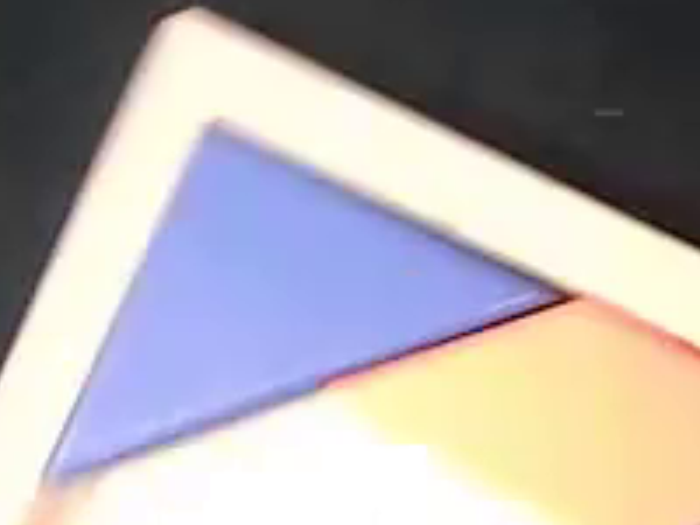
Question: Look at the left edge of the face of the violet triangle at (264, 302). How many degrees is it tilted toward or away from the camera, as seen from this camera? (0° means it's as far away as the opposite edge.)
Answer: 26° away

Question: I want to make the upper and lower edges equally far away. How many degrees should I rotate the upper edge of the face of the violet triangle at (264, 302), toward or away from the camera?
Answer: 0°

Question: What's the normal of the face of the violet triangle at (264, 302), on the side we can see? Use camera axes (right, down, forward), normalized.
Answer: [-0.39, -0.02, -0.92]

